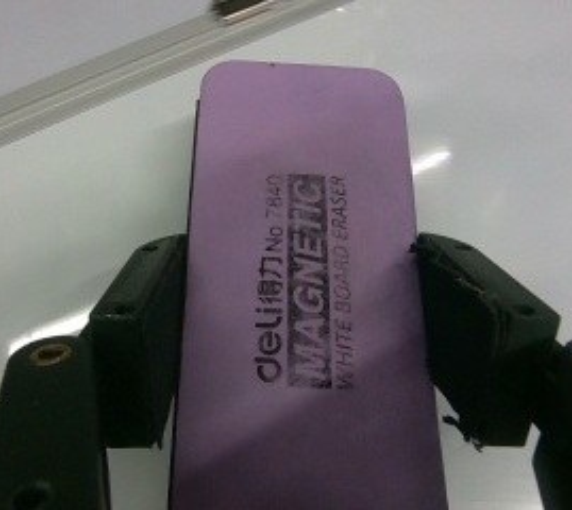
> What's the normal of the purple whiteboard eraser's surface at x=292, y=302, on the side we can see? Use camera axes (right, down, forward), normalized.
x=0.11, y=-0.35, z=-0.93
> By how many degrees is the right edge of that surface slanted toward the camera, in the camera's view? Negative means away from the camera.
-7
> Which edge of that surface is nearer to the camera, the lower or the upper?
the lower edge
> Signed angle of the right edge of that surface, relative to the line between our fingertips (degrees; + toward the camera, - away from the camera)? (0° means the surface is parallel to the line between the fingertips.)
-3
